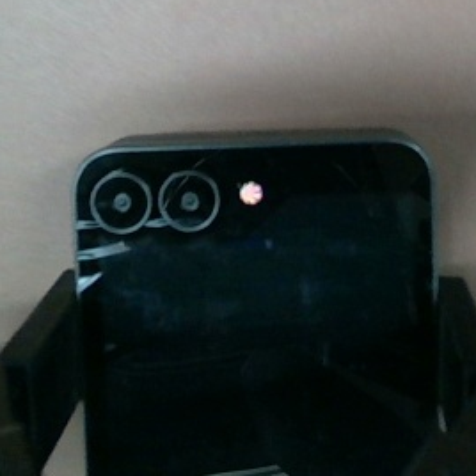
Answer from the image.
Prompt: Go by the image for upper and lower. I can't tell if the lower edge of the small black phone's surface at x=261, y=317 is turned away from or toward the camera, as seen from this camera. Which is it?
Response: away

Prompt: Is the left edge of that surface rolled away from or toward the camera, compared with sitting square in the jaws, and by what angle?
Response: 2° toward

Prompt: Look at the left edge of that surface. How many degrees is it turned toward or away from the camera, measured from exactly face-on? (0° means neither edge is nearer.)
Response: 2° away

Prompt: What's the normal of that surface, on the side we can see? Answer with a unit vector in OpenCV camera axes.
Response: [-0.07, 0.28, -0.96]

